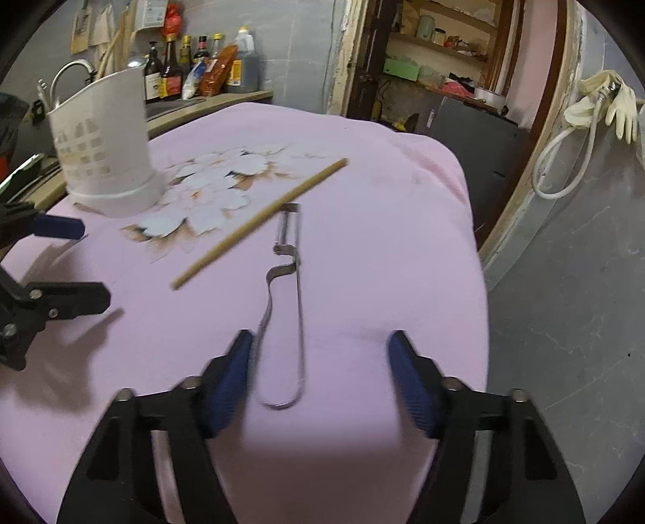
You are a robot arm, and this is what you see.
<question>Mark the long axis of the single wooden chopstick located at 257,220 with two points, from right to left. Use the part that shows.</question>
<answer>348,159 and 173,289</answer>
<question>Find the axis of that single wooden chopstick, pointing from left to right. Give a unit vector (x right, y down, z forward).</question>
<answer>[0.50, -0.58, 0.64]</answer>
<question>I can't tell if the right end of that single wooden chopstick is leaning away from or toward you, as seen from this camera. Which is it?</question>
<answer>away</answer>
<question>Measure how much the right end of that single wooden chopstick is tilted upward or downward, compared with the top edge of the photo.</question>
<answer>up by 37 deg</answer>
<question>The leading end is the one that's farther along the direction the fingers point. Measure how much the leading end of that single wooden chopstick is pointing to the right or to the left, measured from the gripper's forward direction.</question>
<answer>right by 34 deg</answer>
